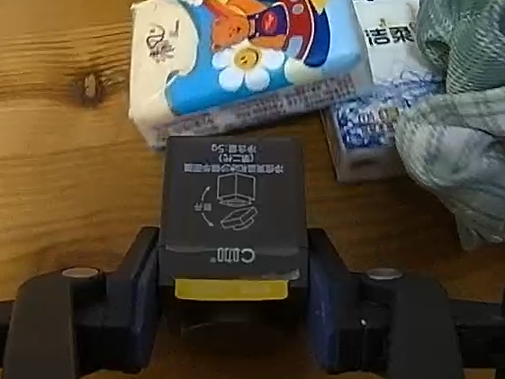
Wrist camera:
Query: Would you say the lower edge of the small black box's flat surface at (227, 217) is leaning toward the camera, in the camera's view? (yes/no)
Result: yes
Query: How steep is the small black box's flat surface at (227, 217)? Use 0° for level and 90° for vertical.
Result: 5 deg
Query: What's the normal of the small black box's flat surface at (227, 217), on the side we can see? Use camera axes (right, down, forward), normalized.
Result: [0.01, -0.53, -0.85]
